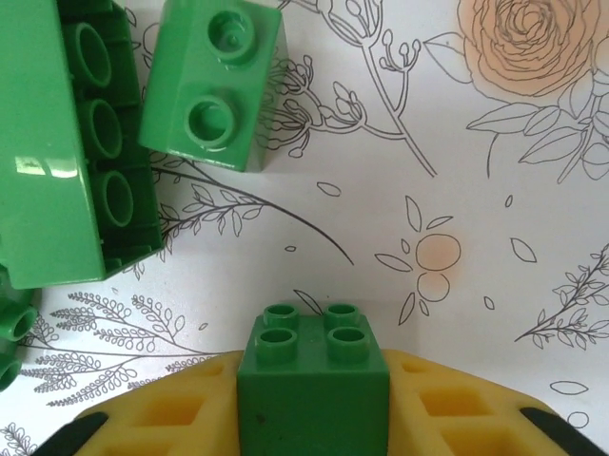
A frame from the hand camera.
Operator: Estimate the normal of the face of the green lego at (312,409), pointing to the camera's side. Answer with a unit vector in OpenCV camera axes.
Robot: (0.00, 0.12, -0.99)
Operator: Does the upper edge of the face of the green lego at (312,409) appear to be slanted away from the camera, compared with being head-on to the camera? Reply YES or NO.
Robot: NO
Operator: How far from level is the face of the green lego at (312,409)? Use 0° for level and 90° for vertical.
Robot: 1°.
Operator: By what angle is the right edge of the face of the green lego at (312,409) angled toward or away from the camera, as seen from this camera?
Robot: 1° away.
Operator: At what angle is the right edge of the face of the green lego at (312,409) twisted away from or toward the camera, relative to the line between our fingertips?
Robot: 0°.
